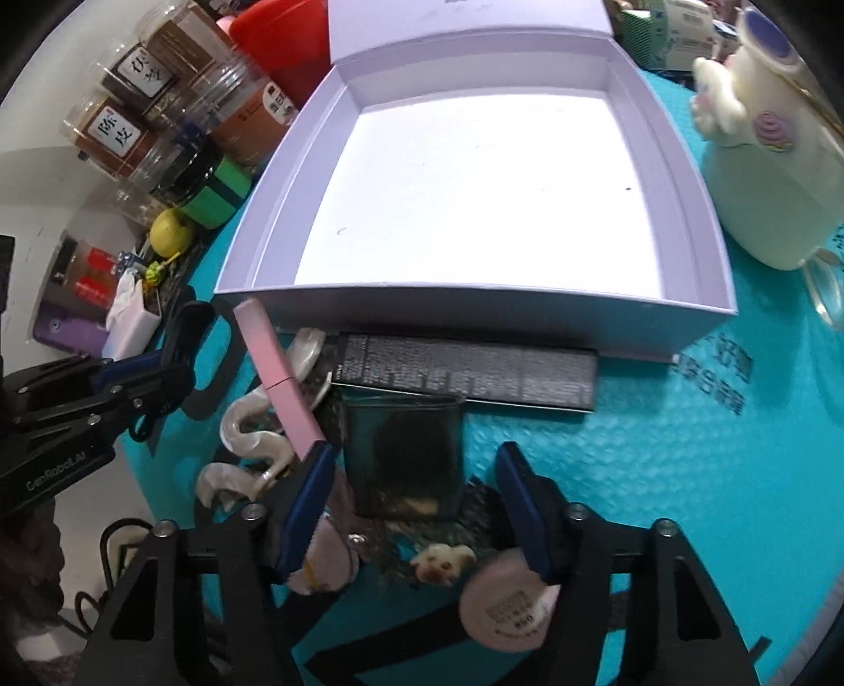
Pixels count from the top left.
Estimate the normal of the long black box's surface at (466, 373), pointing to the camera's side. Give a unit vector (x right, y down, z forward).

x=-0.29, y=-0.26, z=-0.92

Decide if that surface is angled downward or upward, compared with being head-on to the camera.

Upward

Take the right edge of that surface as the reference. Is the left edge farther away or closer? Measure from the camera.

Farther away

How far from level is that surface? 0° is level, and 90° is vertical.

0°

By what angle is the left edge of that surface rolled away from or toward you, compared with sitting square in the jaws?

Away from me by 18°

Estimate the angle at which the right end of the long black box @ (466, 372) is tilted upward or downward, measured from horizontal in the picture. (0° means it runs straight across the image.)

Downward by 7°

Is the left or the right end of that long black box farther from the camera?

The left end

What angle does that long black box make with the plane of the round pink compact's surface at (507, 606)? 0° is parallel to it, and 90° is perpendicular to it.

3°

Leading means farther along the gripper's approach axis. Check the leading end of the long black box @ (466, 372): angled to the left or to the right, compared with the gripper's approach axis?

To the left

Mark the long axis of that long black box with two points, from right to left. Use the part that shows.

(596, 386) and (335, 356)

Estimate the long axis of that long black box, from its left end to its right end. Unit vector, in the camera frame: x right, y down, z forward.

x=0.94, y=0.09, z=-0.32

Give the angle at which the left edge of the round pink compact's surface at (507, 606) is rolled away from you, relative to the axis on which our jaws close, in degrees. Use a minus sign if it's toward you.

20

